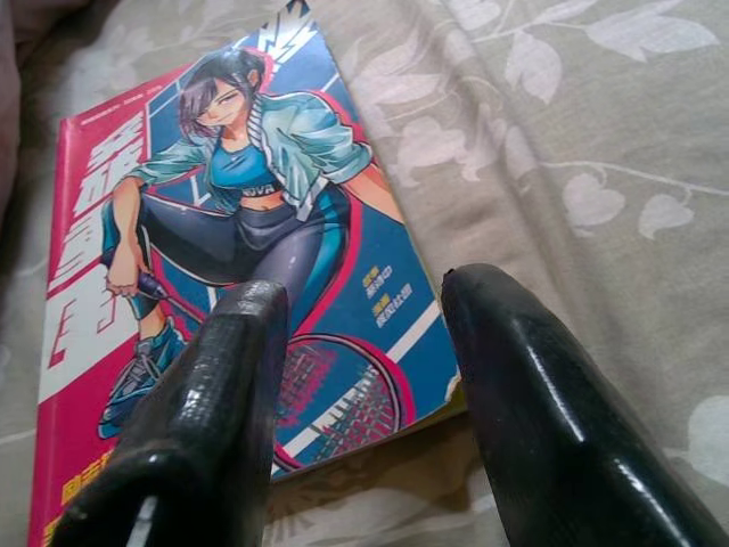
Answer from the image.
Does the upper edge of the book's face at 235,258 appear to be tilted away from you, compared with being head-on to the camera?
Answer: yes
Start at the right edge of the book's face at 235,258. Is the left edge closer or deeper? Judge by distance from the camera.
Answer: deeper
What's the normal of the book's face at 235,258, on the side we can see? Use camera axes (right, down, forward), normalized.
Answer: (-0.28, -0.42, -0.86)
